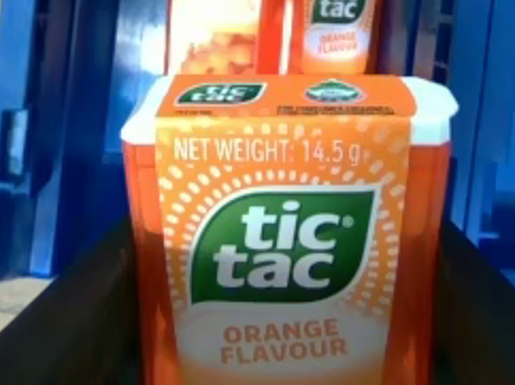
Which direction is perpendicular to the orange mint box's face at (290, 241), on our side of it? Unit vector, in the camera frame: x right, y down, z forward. [-0.04, 0.45, -0.89]
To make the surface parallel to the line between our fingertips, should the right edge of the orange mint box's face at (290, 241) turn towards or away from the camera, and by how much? Turn it 3 degrees towards the camera.
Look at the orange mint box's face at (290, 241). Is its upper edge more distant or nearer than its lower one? Nearer.
